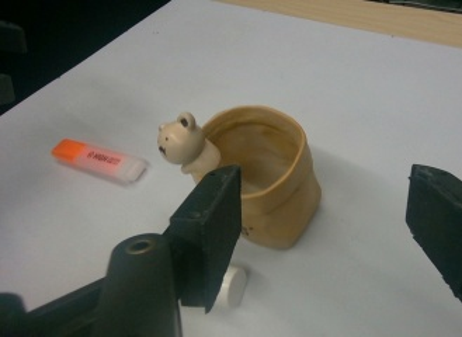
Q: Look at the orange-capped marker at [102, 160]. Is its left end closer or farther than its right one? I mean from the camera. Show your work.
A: Ends: left [54, 146]; right [144, 173]
Axis, right to left (right, down, forward): x=-0.82, y=-0.21, z=0.54
Result: farther
